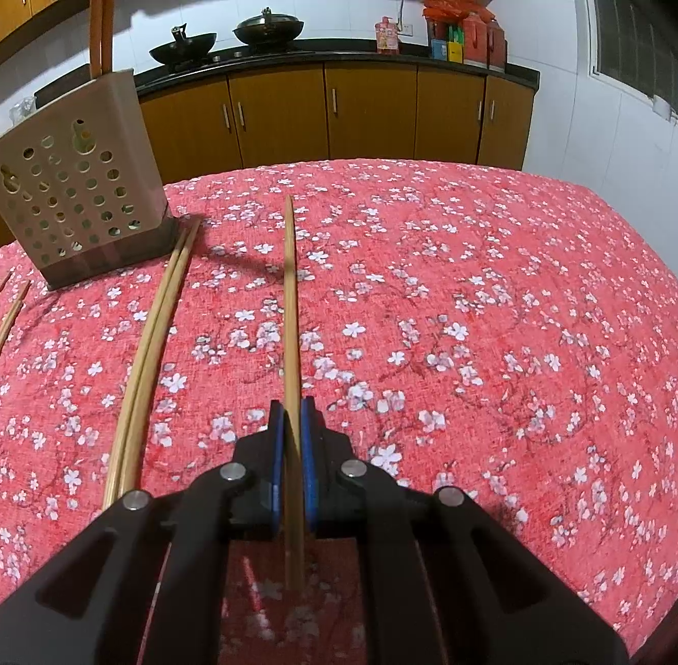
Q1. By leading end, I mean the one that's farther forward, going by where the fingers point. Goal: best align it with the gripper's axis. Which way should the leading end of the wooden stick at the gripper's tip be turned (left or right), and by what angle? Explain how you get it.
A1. Ends: upper <289, 195>; lower <296, 590>
Axis, lower to upper (right, down, forward): (-0.11, -0.77, 0.63)
Fingers: (-0.14, -0.25, 0.96)
Result: turn it right by 1°

